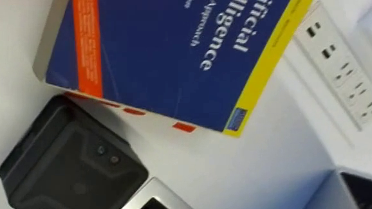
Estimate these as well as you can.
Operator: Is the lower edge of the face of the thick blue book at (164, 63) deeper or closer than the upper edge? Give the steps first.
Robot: Normal (right, down, forward): x=0.43, y=0.30, z=-0.85
Result: deeper
